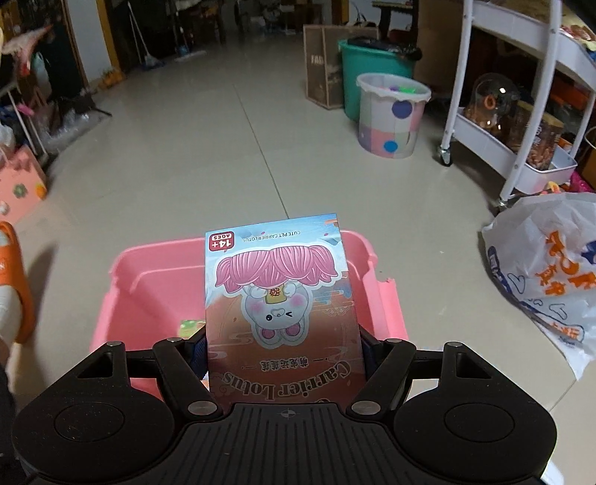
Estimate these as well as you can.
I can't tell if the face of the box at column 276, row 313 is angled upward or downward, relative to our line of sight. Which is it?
Upward.
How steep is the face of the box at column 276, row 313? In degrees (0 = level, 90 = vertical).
16°.
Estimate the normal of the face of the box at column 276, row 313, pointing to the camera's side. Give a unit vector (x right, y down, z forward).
[-0.04, -0.42, -0.91]
